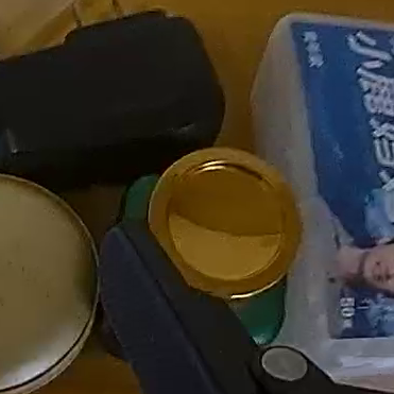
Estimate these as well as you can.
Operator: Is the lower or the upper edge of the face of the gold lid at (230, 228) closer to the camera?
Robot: lower
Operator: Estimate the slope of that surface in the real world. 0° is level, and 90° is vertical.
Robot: 3 deg
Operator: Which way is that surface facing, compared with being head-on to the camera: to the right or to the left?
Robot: right
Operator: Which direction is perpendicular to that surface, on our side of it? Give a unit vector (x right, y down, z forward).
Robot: (0.17, -0.42, -0.89)
